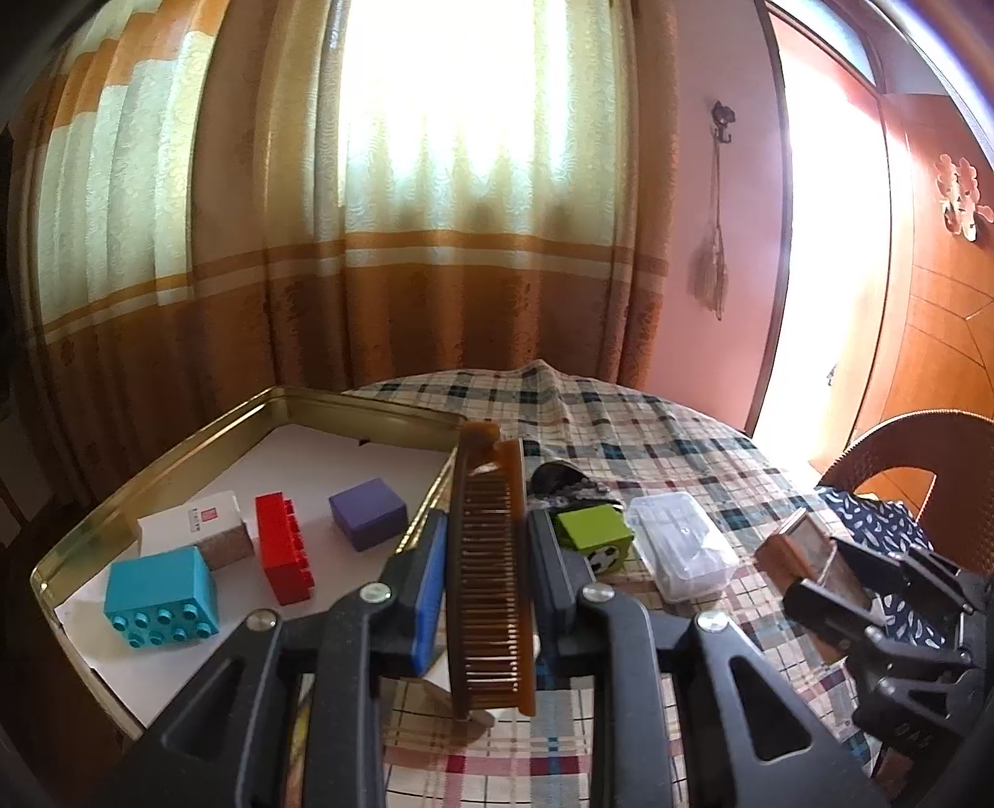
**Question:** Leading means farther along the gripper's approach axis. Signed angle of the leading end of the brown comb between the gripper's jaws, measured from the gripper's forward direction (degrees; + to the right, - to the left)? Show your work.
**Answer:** Ends: upper 487,422; lower 487,717
Axis, lower to upper (right, down, forward): [-0.02, -0.74, 0.67]
Fingers: [-0.04, -0.21, 0.98]
Result: 0

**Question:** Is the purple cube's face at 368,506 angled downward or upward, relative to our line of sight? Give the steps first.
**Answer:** Normal (right, down, forward): [0.07, -0.90, -0.44]
Result: Up.

